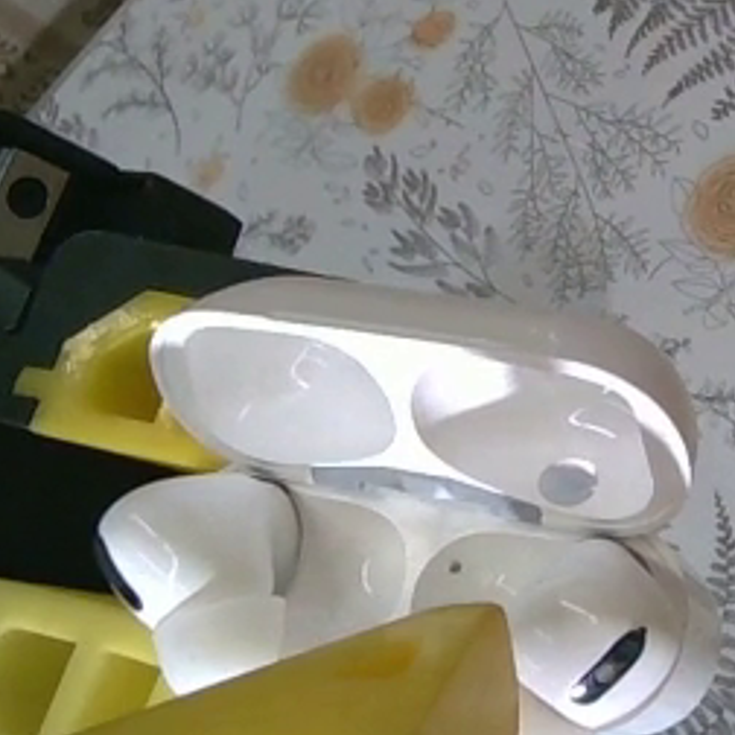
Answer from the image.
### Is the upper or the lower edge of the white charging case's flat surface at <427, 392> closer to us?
Upper.

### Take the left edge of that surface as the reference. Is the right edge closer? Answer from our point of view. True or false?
True.

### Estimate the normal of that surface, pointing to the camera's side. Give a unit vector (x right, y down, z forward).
x=-0.49, y=0.59, z=-0.64

